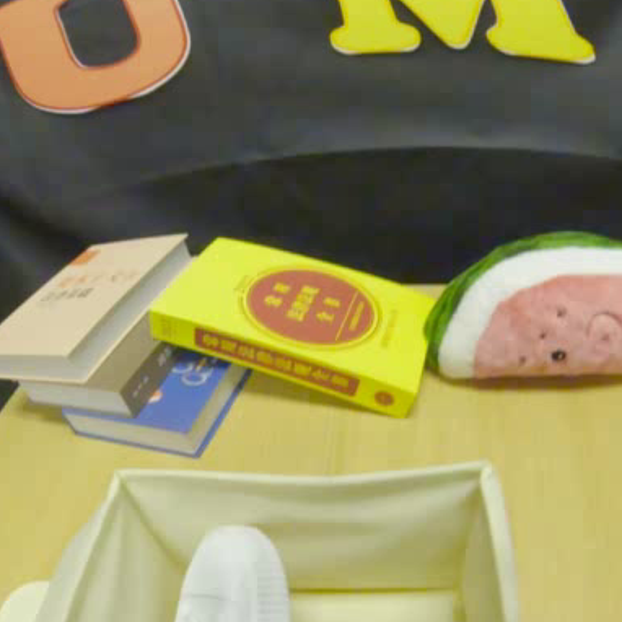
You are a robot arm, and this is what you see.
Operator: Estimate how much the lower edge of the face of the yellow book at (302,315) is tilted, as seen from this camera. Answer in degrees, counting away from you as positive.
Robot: -48
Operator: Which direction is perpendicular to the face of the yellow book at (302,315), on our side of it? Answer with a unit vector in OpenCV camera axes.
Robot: x=0.13, y=-0.74, z=-0.66
